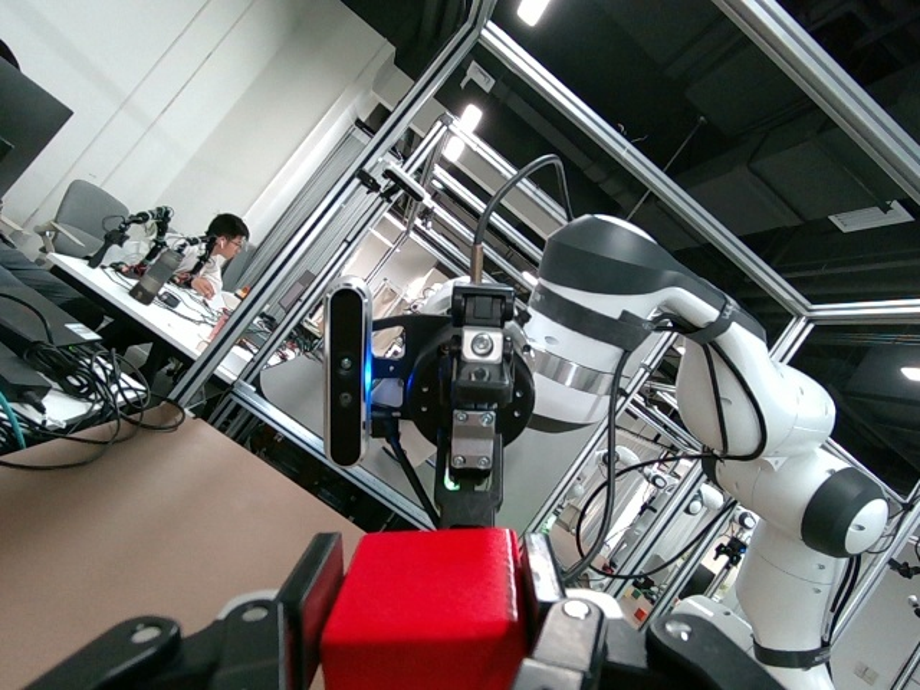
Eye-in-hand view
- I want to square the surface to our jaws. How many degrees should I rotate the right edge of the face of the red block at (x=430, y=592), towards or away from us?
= Turn it away from us by 2 degrees.
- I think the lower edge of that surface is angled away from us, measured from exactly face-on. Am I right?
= No.
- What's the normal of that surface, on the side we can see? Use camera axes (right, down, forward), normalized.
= [-0.05, -0.97, -0.23]
